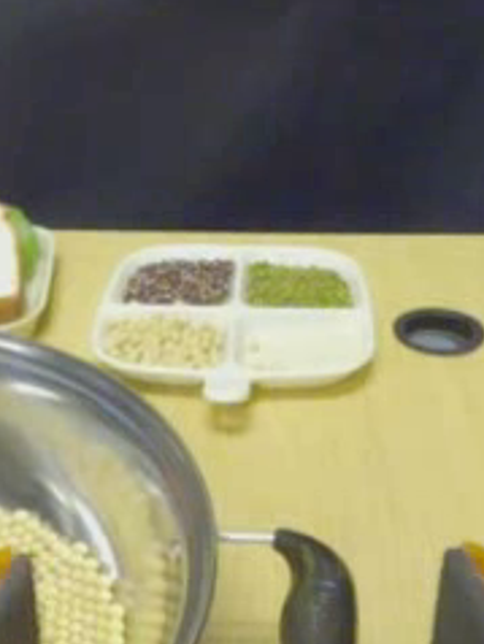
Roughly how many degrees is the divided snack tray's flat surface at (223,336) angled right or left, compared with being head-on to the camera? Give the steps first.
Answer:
Normal (right, down, forward): x=-0.02, y=-0.84, z=-0.54
Result: Left by 3°
